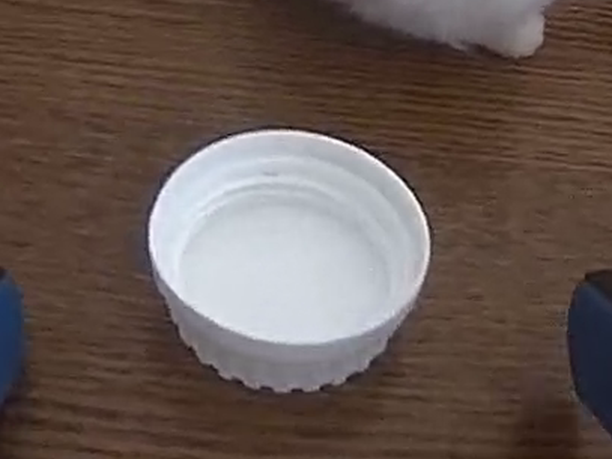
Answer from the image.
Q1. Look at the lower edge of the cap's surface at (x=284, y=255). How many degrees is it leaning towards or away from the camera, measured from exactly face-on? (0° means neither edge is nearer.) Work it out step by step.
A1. Normal (right, down, forward): x=0.07, y=-0.60, z=-0.80
Result: 35° towards the camera

